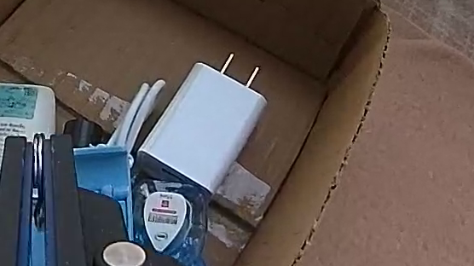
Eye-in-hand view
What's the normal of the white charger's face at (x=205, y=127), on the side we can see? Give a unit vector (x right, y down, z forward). x=0.20, y=-0.37, z=-0.91
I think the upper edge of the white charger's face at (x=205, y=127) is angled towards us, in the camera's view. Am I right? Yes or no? No.
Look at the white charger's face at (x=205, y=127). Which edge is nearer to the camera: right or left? Left.
